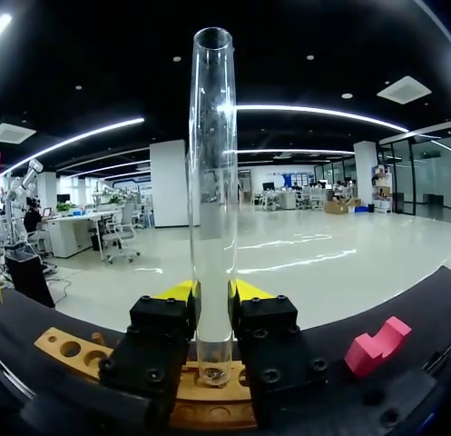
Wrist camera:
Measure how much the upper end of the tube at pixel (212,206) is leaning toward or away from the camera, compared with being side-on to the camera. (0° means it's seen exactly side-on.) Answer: 7 degrees toward
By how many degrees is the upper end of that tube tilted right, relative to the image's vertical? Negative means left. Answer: -1
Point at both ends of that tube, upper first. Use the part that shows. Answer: (212,28) and (217,385)
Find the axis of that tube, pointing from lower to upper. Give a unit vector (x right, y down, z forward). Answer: [-0.01, -1.00, -0.10]
